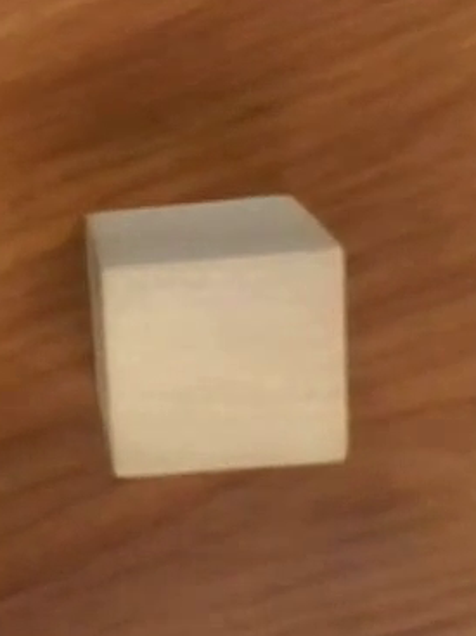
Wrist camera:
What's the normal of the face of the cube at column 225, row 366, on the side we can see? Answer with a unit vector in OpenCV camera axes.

x=0.12, y=0.29, z=-0.95

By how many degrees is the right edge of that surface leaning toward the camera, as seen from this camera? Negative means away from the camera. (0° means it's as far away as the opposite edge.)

-7

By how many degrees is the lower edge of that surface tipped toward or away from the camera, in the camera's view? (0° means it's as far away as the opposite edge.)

away from the camera by 19°

